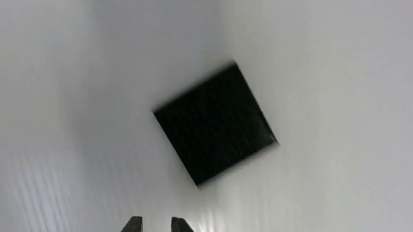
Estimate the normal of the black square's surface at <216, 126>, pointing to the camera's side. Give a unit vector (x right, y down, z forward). [0.09, 0.07, -0.99]
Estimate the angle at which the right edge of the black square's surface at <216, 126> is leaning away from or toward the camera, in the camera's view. away from the camera by 7°
